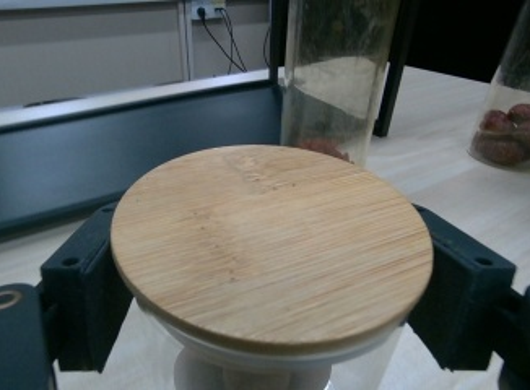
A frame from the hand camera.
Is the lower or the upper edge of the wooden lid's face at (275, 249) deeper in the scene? upper
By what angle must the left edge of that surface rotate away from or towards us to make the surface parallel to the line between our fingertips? turn it 1 deg away from us
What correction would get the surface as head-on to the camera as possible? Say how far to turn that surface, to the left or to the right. turn it 8 deg left
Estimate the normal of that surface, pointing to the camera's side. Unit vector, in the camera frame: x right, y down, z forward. x=0.07, y=-0.82, z=-0.56
